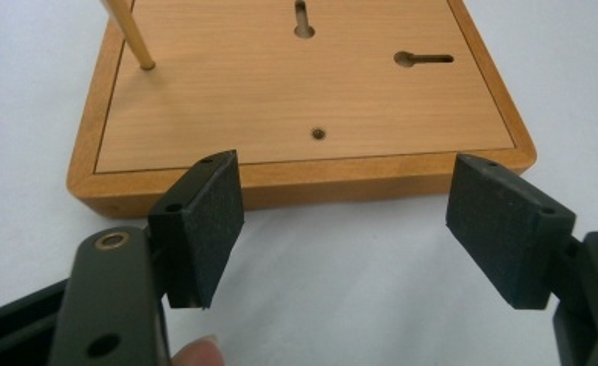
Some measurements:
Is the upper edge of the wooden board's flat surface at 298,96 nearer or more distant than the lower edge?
More distant

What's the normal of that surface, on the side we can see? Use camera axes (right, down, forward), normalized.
(0.03, -0.46, -0.89)

